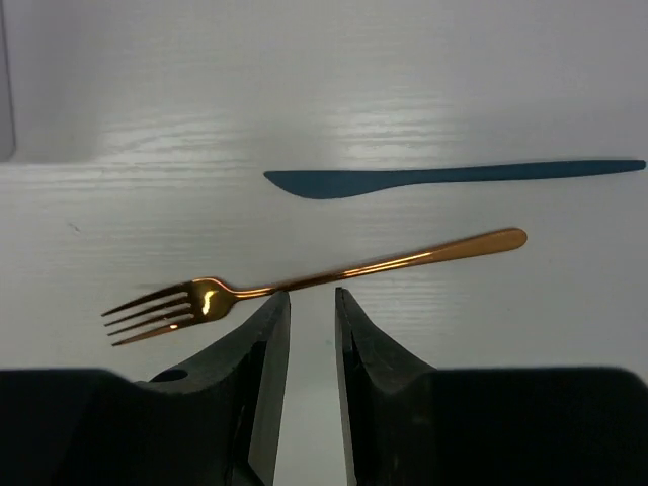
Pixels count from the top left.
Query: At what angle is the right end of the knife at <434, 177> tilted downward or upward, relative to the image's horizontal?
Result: 4° upward
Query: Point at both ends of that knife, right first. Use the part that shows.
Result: <645, 163> and <265, 188>
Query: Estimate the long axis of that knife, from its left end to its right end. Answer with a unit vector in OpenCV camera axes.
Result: x=1.00, y=-0.07, z=0.02
